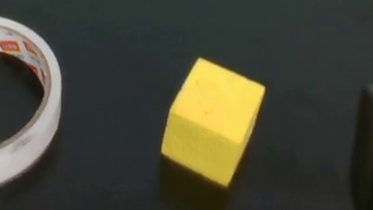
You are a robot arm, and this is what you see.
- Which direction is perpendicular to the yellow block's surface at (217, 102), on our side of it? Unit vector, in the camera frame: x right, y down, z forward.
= [0.15, -0.51, -0.85]
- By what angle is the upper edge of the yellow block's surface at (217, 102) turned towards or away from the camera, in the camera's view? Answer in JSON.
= {"direction": "away", "degrees": 31}
